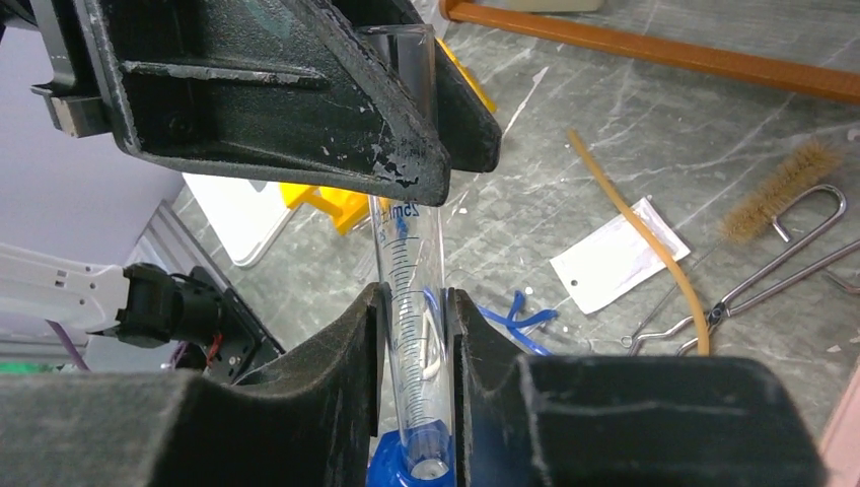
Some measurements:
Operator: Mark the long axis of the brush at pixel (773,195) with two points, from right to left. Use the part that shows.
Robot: (828,146) and (726,239)
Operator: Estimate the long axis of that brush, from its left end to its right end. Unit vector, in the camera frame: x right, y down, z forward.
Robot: (0.68, -0.71, -0.18)
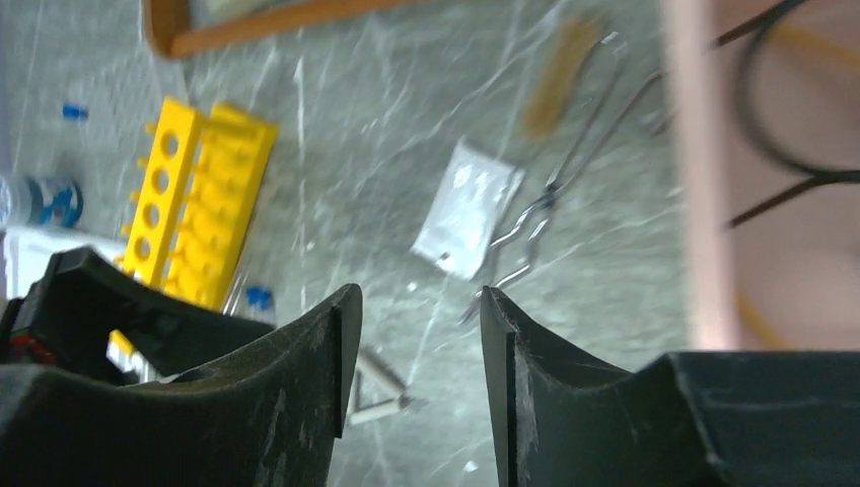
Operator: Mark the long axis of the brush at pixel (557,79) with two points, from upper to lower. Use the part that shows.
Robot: (587,11) and (530,140)
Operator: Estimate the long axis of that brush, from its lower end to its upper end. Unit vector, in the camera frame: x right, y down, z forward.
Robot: (0.37, -0.90, -0.23)
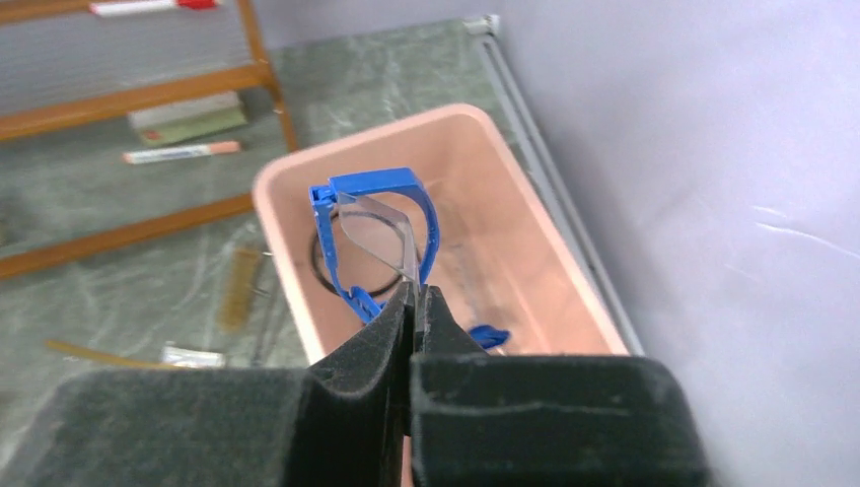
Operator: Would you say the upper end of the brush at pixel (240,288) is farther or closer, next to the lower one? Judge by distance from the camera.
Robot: farther
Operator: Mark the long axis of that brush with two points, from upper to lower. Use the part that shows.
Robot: (249,246) and (231,332)
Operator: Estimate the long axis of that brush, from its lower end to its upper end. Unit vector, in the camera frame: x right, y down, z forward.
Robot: (0.04, -0.93, 0.38)
